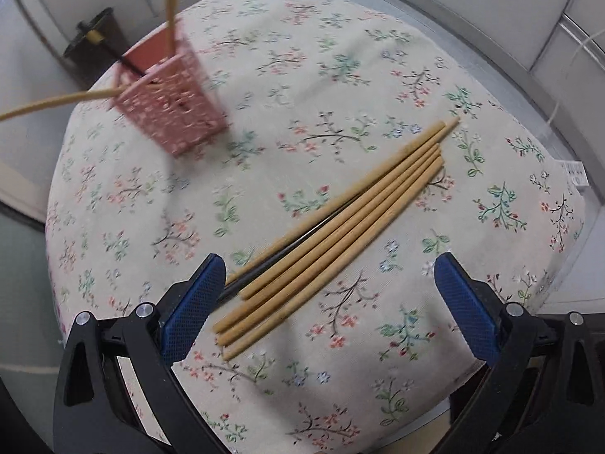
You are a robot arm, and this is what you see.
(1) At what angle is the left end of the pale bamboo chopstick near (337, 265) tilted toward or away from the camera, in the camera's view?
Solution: Toward the camera by 1 degree
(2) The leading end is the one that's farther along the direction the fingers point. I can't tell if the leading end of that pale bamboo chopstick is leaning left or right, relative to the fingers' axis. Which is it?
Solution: Right
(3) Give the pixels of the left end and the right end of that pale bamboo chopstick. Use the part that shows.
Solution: (223, 359) and (442, 159)
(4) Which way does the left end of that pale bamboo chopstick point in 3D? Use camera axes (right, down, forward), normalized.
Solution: (-0.75, 0.67, -0.01)
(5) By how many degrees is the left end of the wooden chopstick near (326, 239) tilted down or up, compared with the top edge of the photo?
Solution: Down by 39 degrees
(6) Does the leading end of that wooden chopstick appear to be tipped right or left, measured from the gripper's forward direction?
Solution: Right
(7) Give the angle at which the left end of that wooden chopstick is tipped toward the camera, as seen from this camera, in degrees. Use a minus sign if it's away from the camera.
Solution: 4
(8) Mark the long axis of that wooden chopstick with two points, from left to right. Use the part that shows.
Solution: (211, 327) and (436, 143)
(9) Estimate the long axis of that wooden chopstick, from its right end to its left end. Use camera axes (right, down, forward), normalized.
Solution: (-0.78, 0.63, -0.01)
